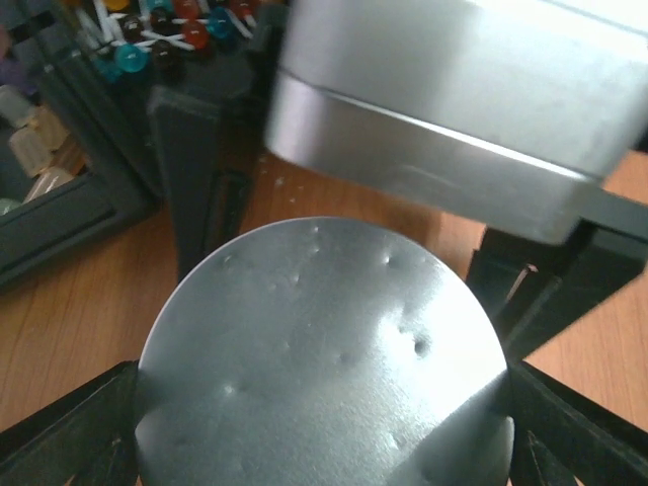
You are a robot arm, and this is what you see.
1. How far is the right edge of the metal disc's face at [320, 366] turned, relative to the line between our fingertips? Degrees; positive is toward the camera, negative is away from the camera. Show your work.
Normal (right, down, forward): [-0.01, -0.26, -0.97]
Line between the fingertips: [1.00, 0.00, 0.00]
Result: 1
